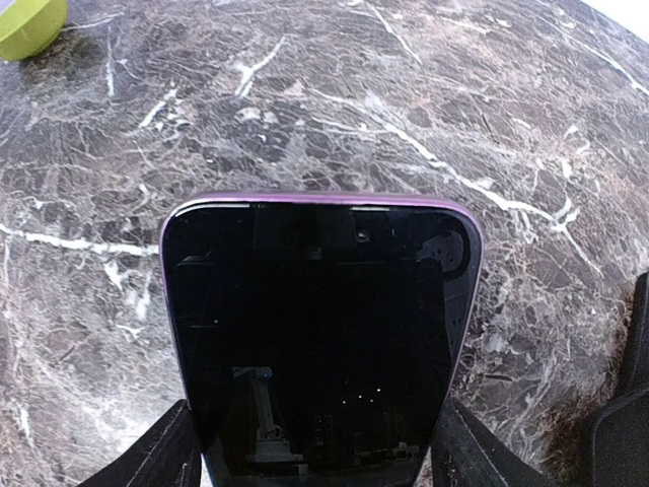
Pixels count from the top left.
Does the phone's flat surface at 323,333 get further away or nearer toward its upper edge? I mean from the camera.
nearer
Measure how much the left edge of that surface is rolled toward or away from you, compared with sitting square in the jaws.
toward me by 3 degrees
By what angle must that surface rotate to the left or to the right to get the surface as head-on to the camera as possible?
turn it to the left by 4 degrees
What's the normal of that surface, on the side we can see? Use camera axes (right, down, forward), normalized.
x=0.07, y=0.23, z=-0.97
